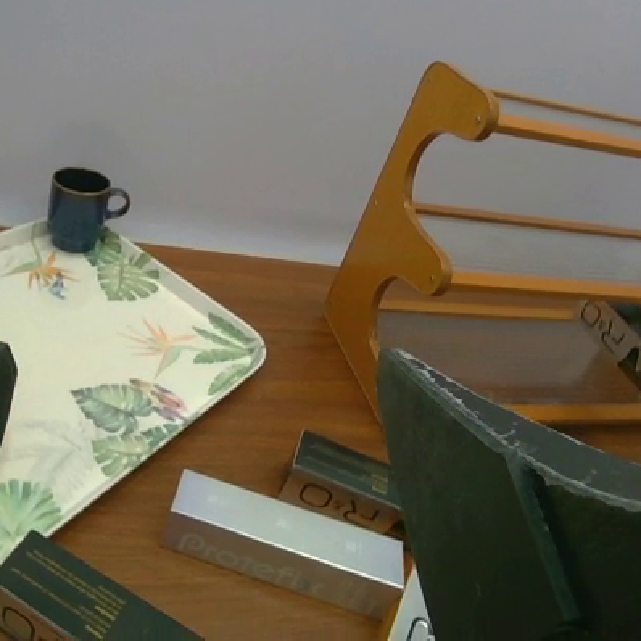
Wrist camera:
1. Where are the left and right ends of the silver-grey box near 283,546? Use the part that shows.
171,508 and 402,587
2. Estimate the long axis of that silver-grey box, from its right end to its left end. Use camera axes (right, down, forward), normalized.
[-0.94, -0.31, -0.12]
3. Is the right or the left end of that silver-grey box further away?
Right.
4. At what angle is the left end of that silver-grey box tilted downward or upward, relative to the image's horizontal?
19° up.
